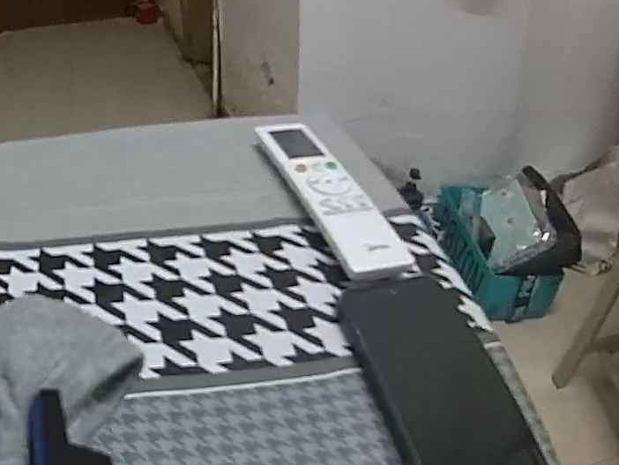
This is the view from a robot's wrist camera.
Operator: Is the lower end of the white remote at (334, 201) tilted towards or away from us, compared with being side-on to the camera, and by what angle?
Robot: Towards us by 48 degrees
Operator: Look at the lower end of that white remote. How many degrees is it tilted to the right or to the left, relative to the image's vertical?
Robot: To the right by 37 degrees
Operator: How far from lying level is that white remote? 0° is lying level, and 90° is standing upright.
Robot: 0 degrees
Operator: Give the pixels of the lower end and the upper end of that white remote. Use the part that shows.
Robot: (396, 289) and (266, 118)
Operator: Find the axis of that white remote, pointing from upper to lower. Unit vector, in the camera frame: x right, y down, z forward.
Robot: [0.40, 0.59, -0.71]
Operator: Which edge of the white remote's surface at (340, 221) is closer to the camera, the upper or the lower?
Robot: The lower edge
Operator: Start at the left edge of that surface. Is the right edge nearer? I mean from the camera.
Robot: Nope
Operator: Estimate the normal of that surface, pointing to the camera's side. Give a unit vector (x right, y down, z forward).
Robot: [0.13, -0.80, -0.59]
